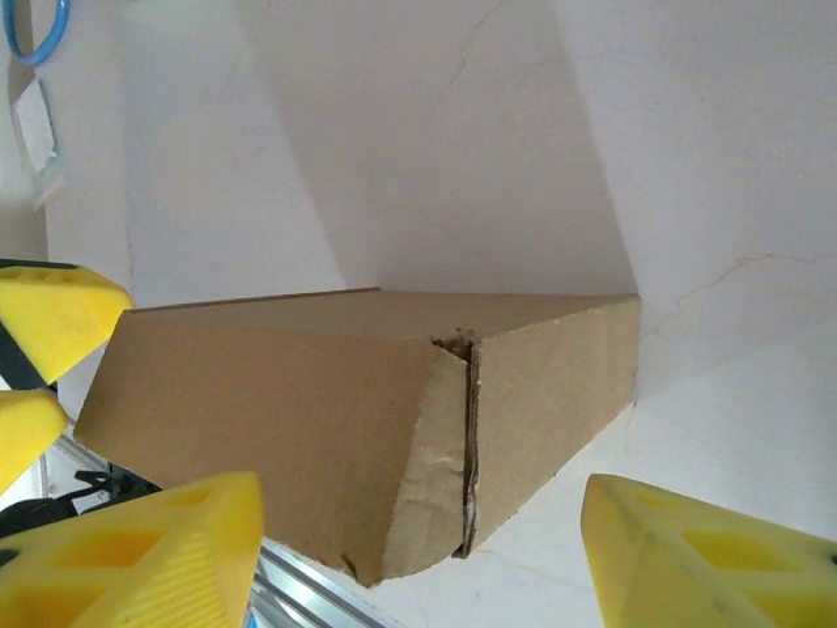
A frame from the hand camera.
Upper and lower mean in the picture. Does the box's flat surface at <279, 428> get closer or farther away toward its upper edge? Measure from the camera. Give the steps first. Normal (right, down, forward): x=-0.55, y=-0.29, z=-0.78
Result: farther away
